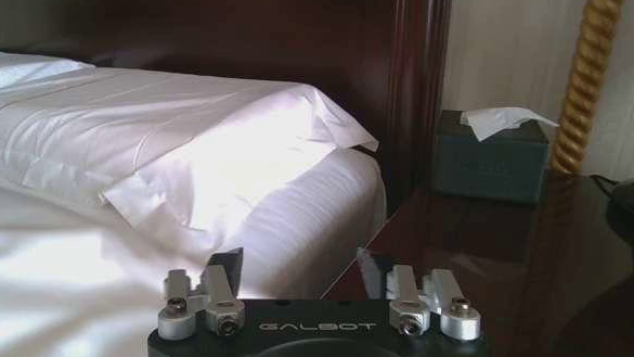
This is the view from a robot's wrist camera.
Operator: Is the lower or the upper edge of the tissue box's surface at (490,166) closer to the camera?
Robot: the upper edge
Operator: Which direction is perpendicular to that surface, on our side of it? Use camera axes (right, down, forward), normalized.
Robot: x=-0.26, y=0.42, z=-0.87
